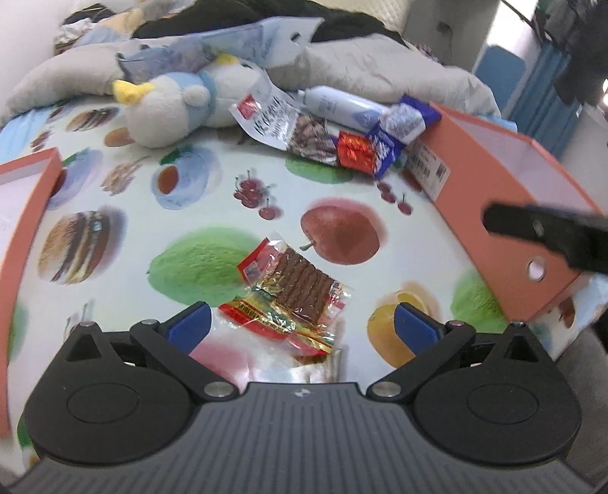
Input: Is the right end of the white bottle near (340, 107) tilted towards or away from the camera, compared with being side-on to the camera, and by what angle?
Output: 11 degrees towards the camera
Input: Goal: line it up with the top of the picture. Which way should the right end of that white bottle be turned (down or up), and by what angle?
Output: turn it 18 degrees up
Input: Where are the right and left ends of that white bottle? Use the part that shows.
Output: (383, 123) and (297, 94)
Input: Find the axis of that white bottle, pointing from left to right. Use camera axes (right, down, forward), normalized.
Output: x=0.91, y=0.39, z=-0.12
